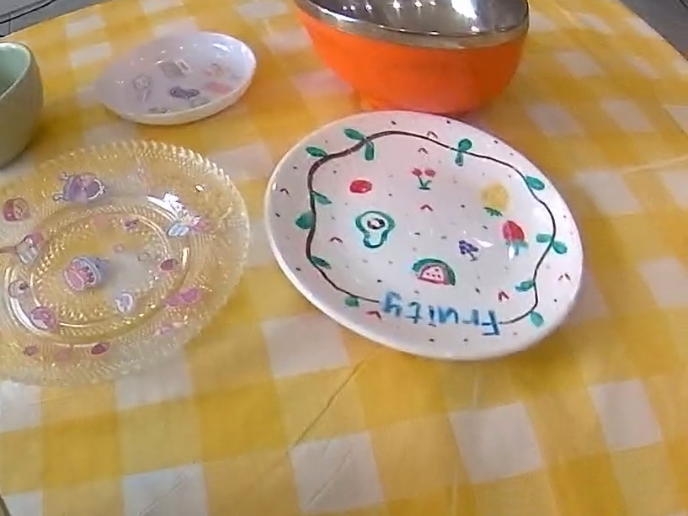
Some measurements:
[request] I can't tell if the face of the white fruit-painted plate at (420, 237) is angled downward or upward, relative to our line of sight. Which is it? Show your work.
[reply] Normal (right, down, forward): [0.02, -0.67, -0.75]
Result: up
